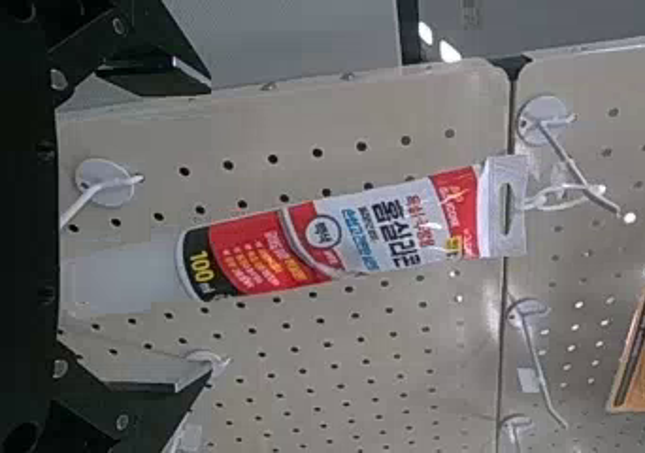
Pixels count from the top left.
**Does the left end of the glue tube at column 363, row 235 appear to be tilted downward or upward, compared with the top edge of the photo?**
down

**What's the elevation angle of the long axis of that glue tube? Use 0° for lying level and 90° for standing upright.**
3 degrees

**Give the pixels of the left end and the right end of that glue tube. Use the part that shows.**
column 178, row 275 and column 533, row 197

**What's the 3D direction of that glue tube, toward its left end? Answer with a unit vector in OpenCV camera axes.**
x=-0.97, y=0.21, z=0.14

